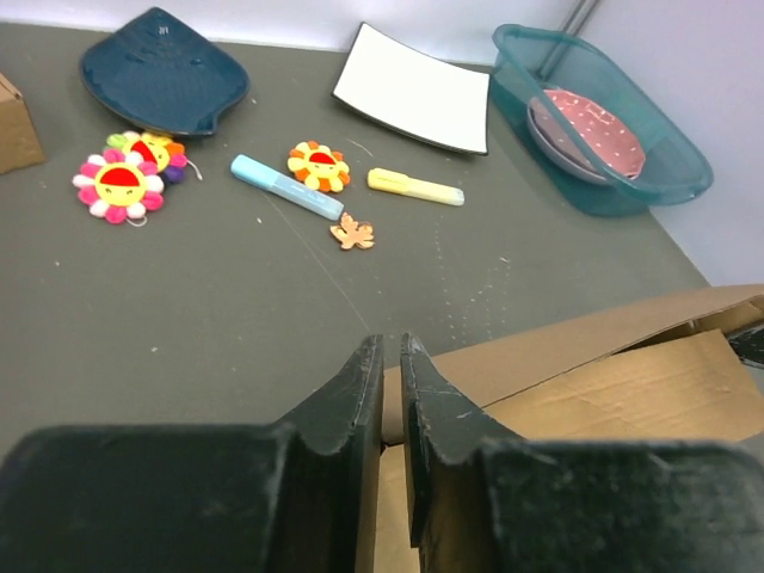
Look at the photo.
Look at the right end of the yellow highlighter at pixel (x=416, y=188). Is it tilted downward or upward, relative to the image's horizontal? down
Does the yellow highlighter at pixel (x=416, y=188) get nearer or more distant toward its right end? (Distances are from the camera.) more distant
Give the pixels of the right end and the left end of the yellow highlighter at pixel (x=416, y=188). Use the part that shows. (x=464, y=199) and (x=367, y=176)
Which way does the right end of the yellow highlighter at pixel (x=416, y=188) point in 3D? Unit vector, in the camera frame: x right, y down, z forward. [0.94, 0.15, 0.32]
